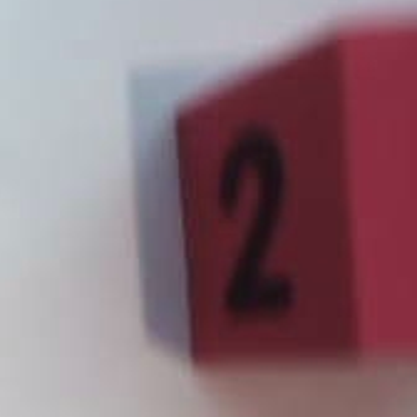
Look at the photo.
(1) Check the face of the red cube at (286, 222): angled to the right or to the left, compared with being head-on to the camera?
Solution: left
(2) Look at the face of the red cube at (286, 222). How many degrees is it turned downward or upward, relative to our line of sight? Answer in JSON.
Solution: {"direction": "down", "degrees": 5}
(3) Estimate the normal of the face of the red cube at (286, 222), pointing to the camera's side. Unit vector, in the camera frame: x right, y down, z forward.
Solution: x=-0.89, y=0.05, z=-0.46
